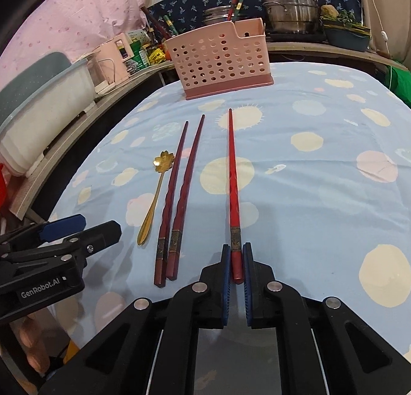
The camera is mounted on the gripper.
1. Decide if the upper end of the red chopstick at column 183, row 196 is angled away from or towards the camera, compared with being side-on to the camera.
away
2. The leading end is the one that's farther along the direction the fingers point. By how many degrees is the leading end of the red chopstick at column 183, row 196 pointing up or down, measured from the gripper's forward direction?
37 degrees up
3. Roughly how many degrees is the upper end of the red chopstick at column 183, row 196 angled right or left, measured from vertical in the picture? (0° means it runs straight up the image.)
11 degrees right
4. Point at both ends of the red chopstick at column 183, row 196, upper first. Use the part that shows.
column 203, row 114 and column 171, row 280
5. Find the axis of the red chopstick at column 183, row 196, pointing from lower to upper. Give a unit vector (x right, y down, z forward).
x=0.08, y=-0.77, z=0.64
